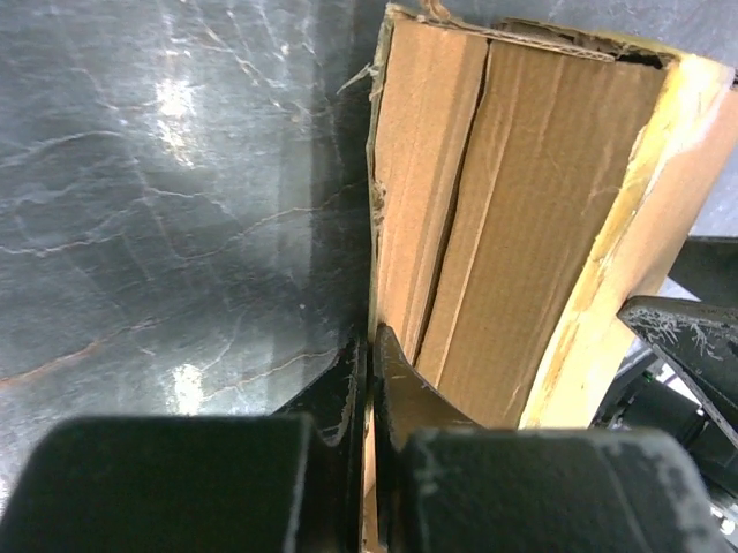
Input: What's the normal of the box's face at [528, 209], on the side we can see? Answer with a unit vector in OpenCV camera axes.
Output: [-0.69, 0.24, -0.68]
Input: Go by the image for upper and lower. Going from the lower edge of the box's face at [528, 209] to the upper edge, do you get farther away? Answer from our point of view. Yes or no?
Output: No.
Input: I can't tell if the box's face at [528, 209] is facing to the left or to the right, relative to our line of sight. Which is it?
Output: Left.
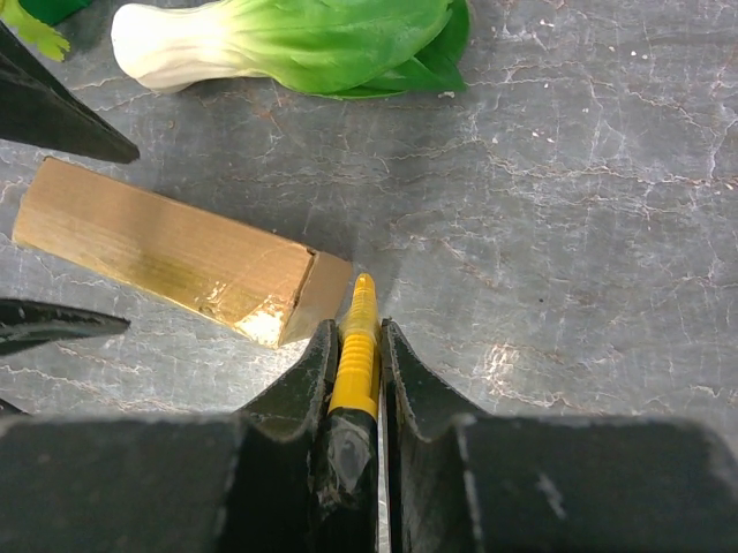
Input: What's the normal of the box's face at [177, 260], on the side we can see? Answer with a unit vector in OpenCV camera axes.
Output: [-0.16, -0.09, -0.98]
